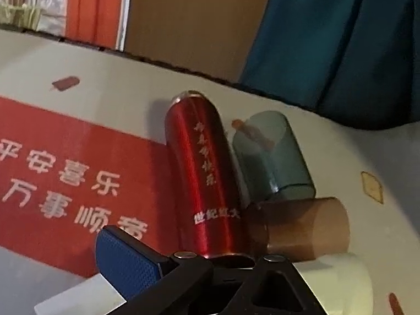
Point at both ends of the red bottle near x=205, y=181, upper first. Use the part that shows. x=185, y=92 and x=217, y=271
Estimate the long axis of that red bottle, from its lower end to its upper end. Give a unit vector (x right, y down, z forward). [-0.17, -0.72, 0.67]
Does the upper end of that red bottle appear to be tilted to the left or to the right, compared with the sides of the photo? Left
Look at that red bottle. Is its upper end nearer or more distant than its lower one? More distant
